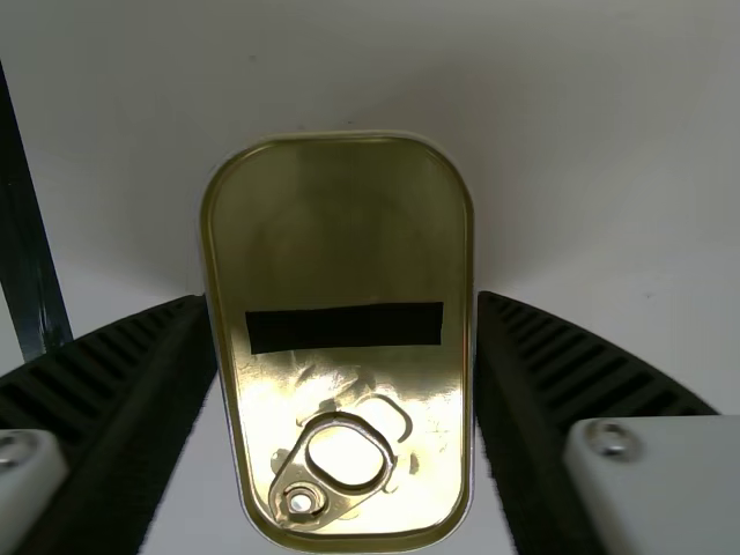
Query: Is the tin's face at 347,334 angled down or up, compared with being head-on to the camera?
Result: down
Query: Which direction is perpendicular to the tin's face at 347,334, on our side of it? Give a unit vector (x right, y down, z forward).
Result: (-0.01, 0.26, -0.96)
